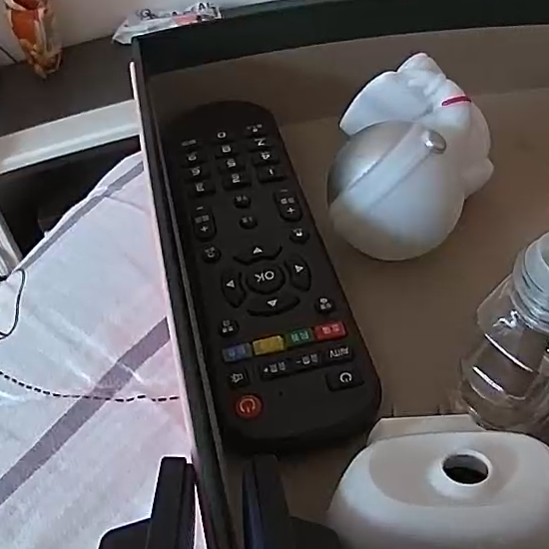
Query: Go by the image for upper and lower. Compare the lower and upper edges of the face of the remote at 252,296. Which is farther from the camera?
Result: Upper
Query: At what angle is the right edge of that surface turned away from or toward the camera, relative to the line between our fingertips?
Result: Toward by 7°
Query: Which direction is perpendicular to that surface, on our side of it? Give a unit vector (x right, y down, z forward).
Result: x=-0.03, y=-0.63, z=-0.78
